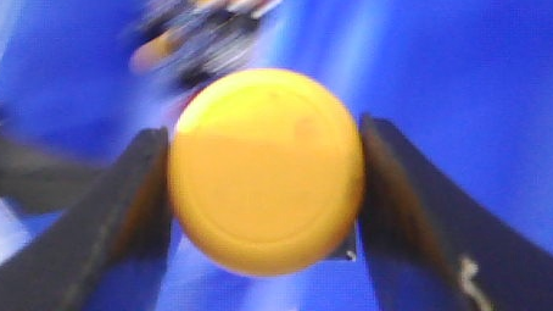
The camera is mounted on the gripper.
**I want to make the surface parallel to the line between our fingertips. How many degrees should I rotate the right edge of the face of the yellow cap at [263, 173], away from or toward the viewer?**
turn it 2 degrees away from the viewer

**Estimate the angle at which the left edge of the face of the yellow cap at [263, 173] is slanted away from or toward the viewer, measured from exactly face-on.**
2 degrees away from the viewer

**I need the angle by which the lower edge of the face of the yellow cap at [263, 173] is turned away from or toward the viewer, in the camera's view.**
11 degrees toward the viewer

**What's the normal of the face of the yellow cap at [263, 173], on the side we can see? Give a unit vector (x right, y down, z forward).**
(-0.01, -0.22, -0.98)

